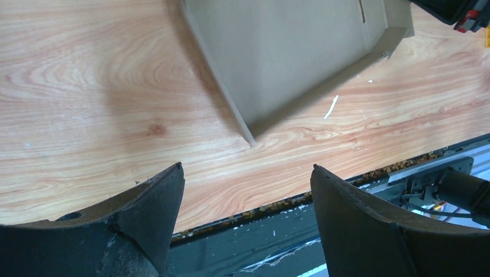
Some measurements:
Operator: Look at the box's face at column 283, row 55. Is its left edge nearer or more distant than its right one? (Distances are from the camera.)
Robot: Nearer
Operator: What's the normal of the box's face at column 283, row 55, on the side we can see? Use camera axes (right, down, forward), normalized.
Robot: [0.39, 0.20, -0.90]
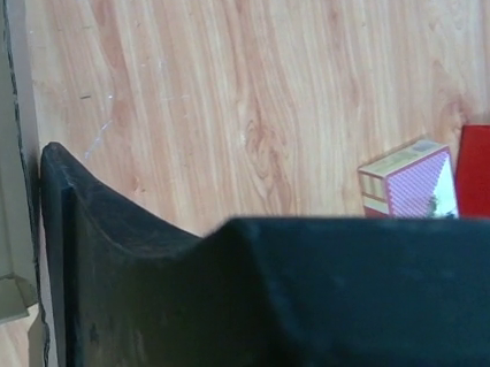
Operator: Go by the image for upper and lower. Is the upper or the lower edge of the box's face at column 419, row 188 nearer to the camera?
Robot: Upper
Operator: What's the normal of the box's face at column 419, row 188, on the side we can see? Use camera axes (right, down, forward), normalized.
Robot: [0.63, 0.28, -0.72]
